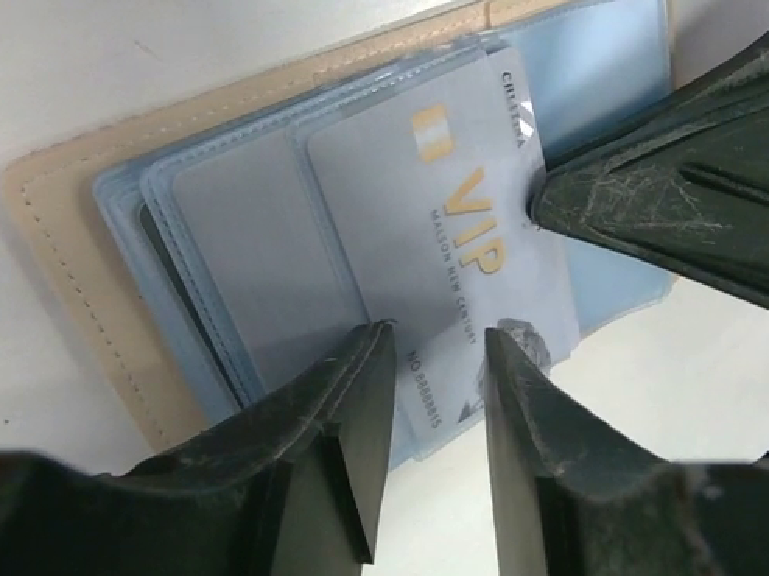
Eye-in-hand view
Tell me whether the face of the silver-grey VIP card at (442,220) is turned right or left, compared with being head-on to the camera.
right
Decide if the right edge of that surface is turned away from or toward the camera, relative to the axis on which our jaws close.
away from the camera
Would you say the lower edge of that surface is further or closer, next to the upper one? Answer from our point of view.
further
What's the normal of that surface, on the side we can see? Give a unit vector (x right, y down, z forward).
[0.47, 0.34, -0.81]
